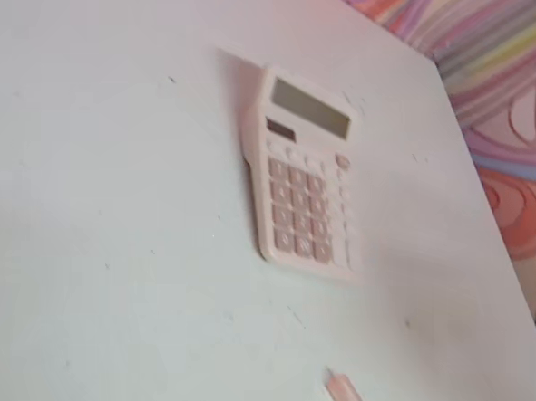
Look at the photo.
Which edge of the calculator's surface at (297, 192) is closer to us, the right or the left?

the left edge

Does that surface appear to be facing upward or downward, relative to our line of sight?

upward

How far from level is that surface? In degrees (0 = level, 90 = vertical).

8 degrees

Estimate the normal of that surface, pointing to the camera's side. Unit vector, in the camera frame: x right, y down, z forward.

x=0.74, y=-0.29, z=-0.61

